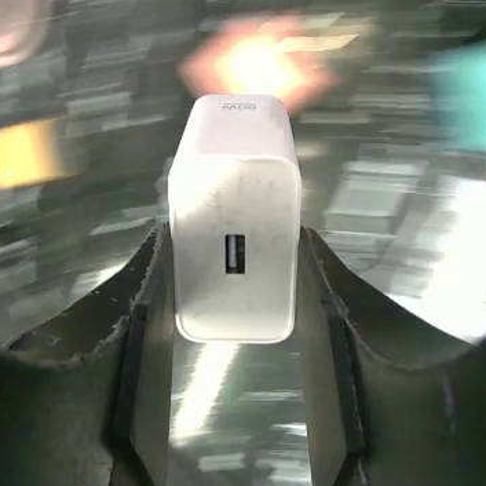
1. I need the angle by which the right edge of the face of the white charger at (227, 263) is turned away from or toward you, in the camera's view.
toward me by 3°
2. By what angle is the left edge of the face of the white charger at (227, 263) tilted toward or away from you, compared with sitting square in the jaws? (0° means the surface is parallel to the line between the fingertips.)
away from me by 1°
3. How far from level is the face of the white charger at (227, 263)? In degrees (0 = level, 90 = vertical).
27°
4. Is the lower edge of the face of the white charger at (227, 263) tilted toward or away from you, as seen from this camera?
away from me
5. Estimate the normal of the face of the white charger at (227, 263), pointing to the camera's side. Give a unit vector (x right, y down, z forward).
[-0.03, 0.46, -0.89]
